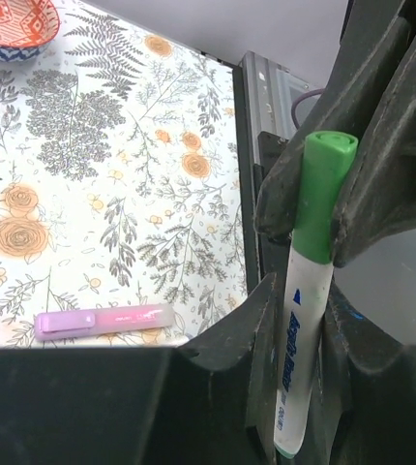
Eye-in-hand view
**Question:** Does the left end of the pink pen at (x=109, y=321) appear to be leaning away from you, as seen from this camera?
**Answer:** No

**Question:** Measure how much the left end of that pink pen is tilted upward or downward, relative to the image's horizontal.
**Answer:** 6° downward

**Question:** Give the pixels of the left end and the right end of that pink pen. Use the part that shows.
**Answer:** (x=34, y=328) and (x=173, y=314)

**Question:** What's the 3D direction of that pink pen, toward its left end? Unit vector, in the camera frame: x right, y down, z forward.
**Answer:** [-0.89, -0.04, -0.46]

